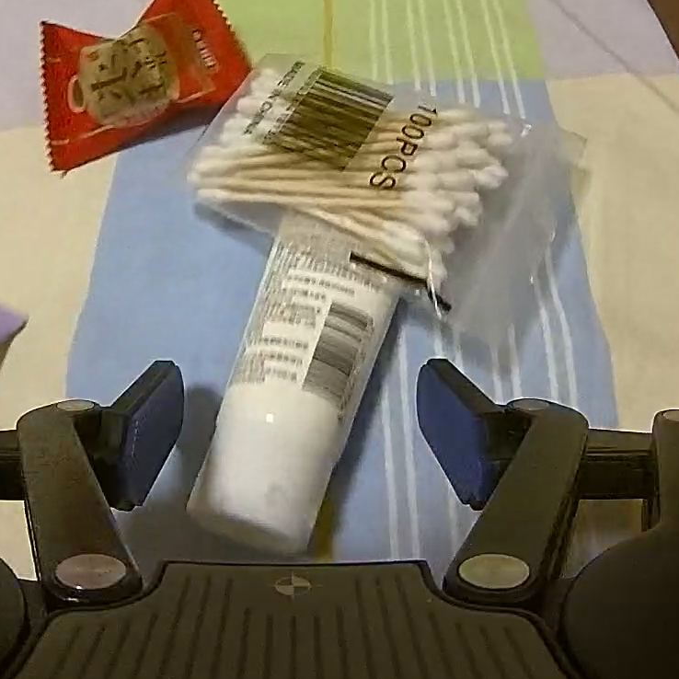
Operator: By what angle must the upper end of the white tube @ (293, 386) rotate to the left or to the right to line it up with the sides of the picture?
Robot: Turn it left by 18 deg.
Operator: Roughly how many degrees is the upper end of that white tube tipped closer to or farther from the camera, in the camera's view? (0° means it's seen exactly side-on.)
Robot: Farther by 23 deg.
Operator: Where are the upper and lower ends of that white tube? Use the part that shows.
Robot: (344, 228) and (240, 541)
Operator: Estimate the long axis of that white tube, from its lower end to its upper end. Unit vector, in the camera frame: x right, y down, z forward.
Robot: [0.25, -0.86, 0.45]
